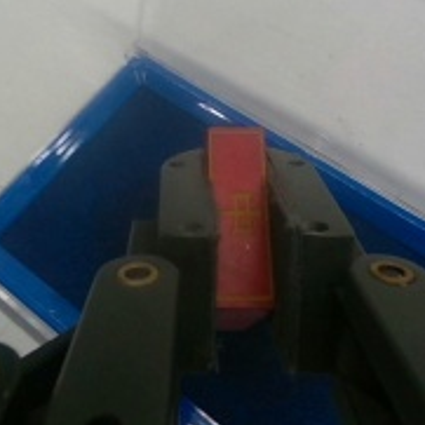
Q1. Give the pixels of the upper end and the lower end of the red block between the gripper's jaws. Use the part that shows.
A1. <233, 127> and <251, 327>

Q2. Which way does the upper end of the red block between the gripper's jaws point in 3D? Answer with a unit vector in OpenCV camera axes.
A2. (-0.06, -0.95, 0.32)

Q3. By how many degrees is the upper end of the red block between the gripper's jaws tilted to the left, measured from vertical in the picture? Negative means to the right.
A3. 5

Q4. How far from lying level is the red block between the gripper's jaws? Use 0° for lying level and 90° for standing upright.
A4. 3°.

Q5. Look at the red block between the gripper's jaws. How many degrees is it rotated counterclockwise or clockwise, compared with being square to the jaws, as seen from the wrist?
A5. CCW by 3°.

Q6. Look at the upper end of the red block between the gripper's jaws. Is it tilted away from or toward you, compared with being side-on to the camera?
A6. Away.

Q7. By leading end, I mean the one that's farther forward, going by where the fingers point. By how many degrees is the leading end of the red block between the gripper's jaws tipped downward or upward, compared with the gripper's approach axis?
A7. Up by 48°.

